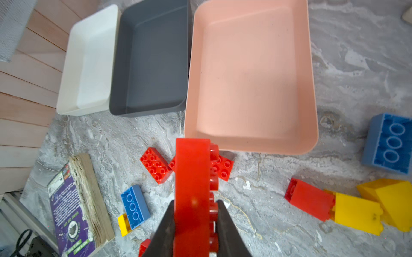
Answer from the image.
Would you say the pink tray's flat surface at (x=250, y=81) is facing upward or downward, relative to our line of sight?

Up

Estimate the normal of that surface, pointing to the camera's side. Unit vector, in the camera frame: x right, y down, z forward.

x=-0.26, y=-0.19, z=-0.95

